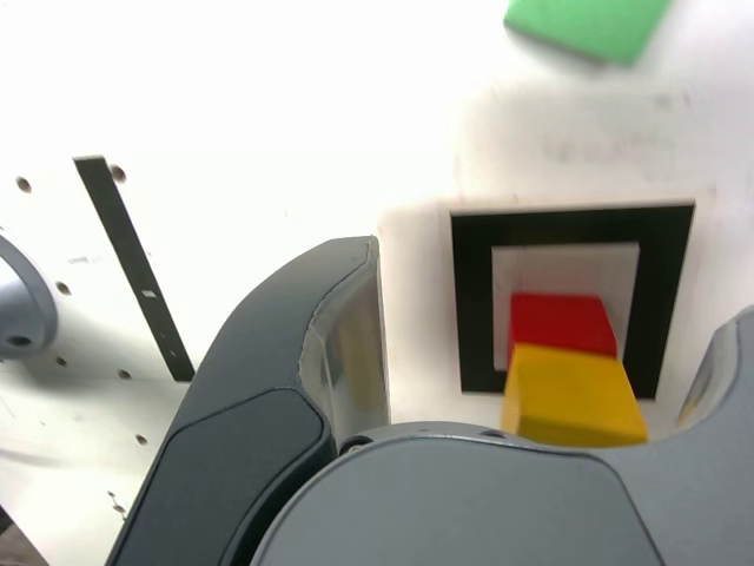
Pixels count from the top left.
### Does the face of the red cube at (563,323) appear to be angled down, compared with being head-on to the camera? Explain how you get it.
Normal (right, down, forward): x=-0.08, y=-0.86, z=-0.51
Result: no

